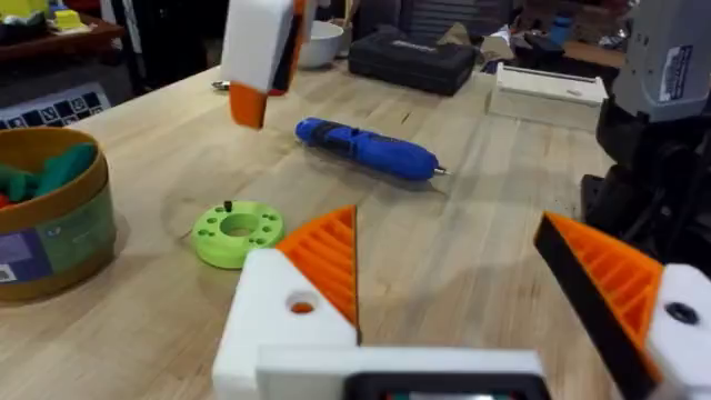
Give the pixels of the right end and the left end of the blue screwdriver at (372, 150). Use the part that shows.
(448, 174) and (296, 126)
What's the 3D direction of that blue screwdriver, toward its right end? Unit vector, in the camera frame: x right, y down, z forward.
x=0.85, y=0.33, z=-0.41
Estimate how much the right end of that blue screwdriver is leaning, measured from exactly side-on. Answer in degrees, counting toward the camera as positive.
25
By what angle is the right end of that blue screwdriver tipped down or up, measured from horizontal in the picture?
down by 18 deg
